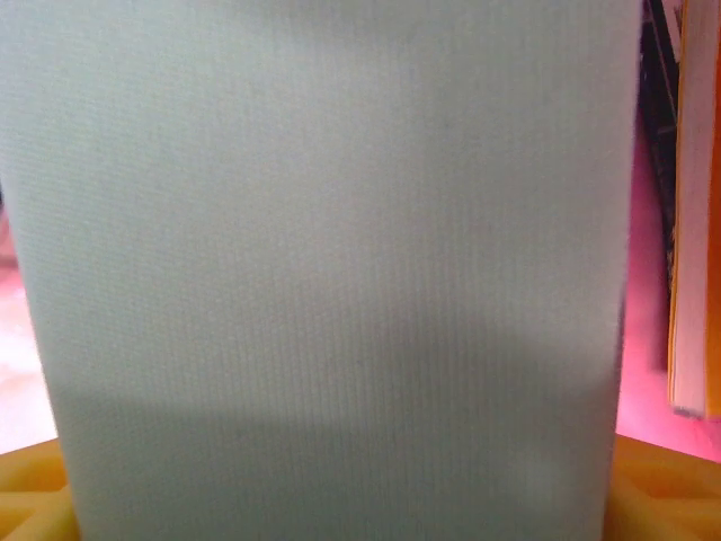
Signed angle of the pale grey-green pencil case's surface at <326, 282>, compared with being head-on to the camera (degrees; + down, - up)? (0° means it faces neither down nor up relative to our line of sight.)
11

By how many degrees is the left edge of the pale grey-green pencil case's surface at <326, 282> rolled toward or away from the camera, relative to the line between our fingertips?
3° away

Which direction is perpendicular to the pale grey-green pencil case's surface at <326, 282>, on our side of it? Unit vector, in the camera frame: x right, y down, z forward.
x=-0.04, y=0.16, z=-0.99

